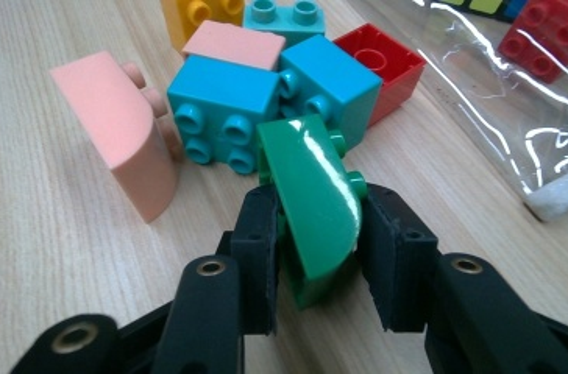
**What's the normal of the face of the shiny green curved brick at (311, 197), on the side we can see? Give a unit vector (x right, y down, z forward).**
[0.03, -0.43, -0.90]

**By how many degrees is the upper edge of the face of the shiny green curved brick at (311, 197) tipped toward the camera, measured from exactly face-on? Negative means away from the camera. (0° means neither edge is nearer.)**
-24

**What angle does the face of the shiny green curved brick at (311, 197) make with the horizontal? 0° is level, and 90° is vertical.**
7°.

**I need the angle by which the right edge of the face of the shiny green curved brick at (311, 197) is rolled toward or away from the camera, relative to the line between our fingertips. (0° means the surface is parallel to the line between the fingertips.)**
Away by 2°.

